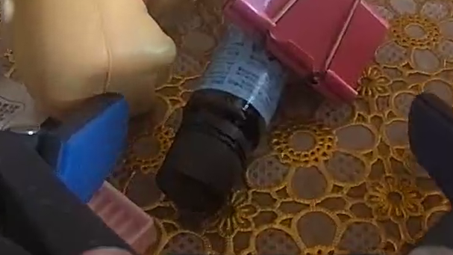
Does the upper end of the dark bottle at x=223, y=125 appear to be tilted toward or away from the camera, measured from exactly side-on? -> Away
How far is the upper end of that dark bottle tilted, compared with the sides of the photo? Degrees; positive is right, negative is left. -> 24
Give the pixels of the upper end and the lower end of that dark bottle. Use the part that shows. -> x=262, y=39 and x=184, y=211
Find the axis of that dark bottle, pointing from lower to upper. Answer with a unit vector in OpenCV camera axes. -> x=0.37, y=-0.84, z=0.40
